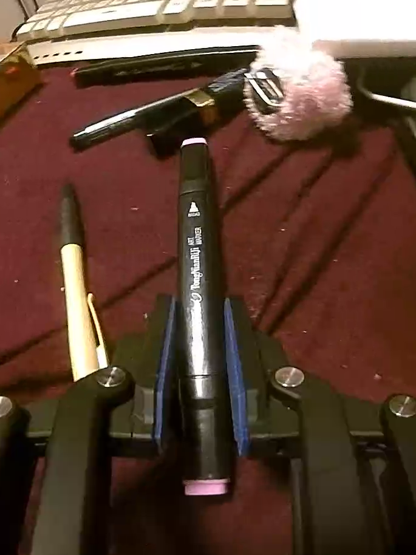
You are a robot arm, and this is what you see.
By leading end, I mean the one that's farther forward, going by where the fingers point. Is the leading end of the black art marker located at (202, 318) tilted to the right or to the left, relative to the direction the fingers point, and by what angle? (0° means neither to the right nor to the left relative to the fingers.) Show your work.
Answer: Ends: upper (195, 137); lower (210, 496)
Axis, lower to upper (right, down, forward): (-0.05, -0.87, 0.48)
Fingers: (-0.02, -0.43, 0.90)
Result: 2 deg left
